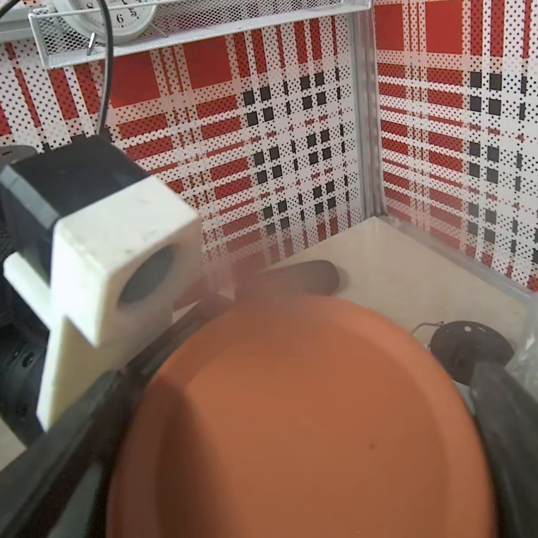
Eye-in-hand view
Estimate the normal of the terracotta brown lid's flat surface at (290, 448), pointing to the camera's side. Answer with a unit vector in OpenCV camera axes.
x=-0.02, y=-0.63, z=-0.78
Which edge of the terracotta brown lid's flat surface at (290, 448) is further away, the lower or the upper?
Upper.
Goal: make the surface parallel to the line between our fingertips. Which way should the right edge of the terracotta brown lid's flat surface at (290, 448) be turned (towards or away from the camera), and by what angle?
Turn it towards the camera by 2°.
